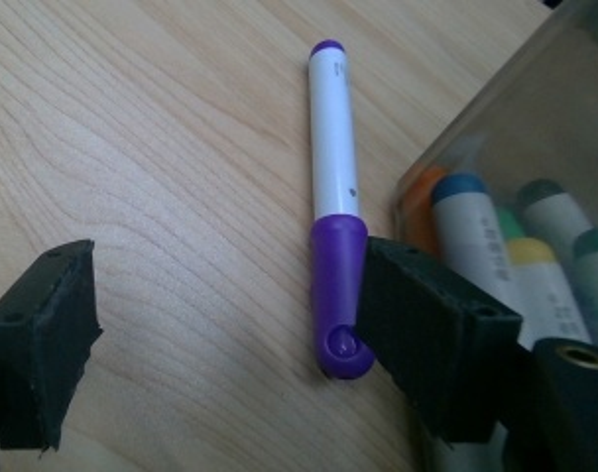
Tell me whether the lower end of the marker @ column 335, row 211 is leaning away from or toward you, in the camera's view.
toward me

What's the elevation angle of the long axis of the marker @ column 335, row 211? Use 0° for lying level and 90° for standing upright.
1 degree

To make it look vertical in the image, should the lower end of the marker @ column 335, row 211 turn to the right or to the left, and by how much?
turn it 1 degree to the left

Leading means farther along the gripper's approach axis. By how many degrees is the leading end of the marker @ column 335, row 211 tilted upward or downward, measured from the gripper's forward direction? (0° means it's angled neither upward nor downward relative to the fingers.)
42 degrees upward

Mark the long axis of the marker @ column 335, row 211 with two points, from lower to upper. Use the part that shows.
column 337, row 377 and column 332, row 39

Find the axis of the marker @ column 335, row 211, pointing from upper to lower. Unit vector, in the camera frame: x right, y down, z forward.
[-0.03, 0.85, -0.52]

